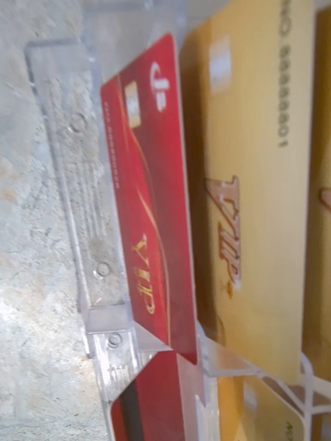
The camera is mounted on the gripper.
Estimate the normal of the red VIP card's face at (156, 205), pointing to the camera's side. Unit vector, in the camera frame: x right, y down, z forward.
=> x=-0.87, y=0.13, z=-0.47
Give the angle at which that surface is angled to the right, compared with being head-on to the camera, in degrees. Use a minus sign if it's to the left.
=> -63
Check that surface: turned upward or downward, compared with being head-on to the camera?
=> down
